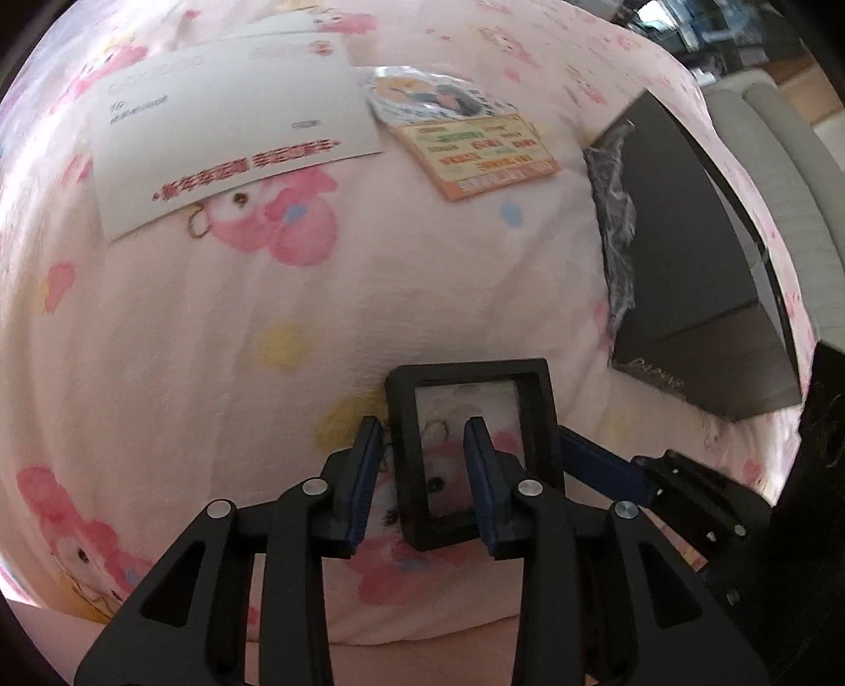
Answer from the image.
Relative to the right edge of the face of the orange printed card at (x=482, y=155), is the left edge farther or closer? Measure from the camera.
Closer
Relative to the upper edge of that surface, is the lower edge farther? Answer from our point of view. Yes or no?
No
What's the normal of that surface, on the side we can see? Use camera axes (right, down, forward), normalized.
x=0.37, y=-0.21, z=-0.91
